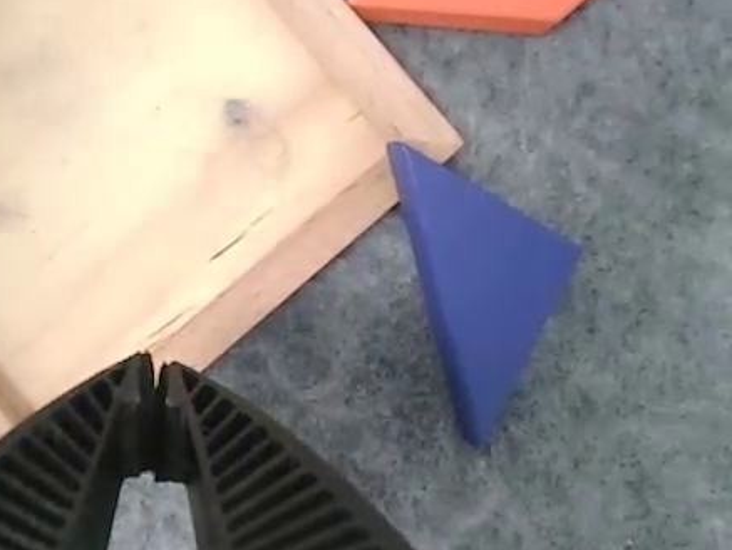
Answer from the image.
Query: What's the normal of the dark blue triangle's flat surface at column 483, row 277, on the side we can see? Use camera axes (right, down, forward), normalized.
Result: (0.23, -0.05, -0.97)
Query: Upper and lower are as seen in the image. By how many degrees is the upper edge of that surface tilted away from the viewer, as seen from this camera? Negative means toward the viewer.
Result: 3
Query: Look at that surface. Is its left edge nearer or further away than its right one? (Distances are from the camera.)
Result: Nearer.
